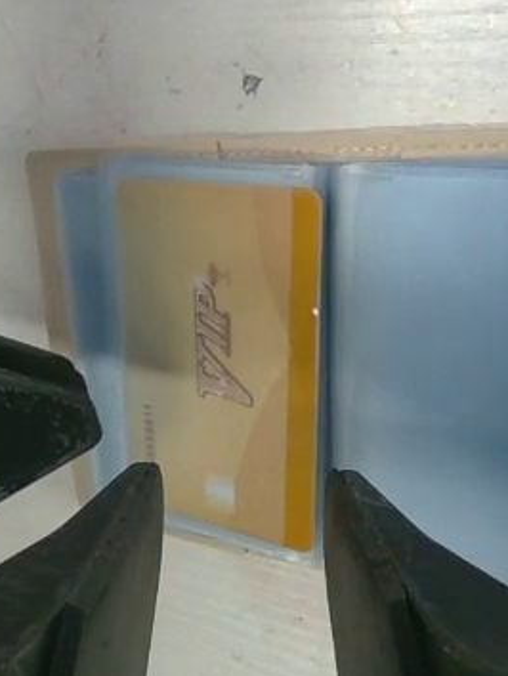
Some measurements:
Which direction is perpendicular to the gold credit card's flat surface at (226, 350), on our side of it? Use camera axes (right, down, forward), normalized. x=-0.54, y=0.23, z=-0.81
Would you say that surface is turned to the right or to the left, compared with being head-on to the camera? left
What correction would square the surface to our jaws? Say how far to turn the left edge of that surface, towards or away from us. turn it towards us by 33°
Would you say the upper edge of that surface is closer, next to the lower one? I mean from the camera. yes
